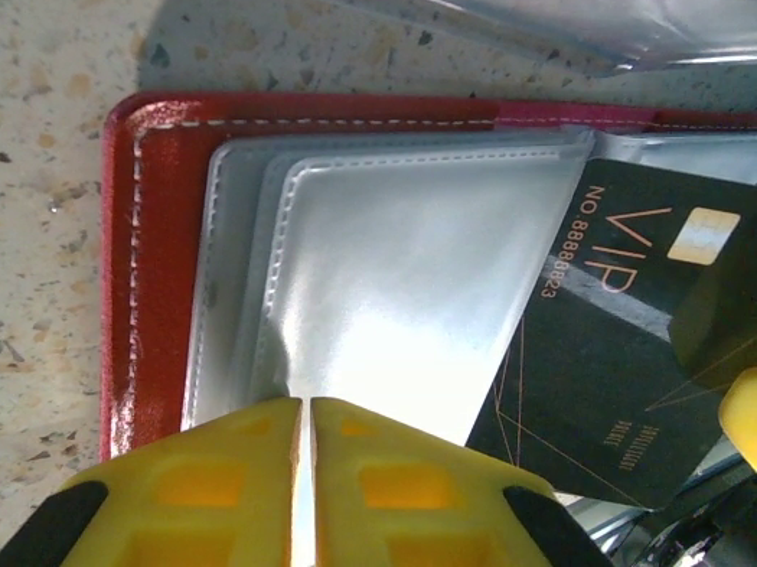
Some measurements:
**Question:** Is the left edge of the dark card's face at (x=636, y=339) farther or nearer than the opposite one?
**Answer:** Nearer.

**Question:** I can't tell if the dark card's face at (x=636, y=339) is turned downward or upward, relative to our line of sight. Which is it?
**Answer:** Down.

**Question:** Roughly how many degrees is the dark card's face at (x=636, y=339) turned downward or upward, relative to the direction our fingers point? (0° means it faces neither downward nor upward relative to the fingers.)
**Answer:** 1 deg up.

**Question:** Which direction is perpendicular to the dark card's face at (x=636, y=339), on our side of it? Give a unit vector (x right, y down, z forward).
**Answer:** [0.13, 0.53, -0.84]

